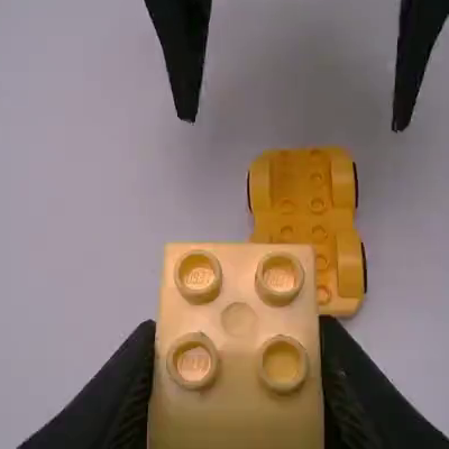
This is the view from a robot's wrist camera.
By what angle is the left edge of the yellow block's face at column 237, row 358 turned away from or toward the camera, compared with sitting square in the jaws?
1° away

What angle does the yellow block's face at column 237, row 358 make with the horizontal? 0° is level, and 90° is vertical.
11°

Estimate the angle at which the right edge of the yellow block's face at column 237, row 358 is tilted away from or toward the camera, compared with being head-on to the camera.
1° toward

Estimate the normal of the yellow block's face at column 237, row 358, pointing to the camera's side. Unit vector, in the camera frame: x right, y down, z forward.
x=-0.05, y=-0.34, z=-0.94

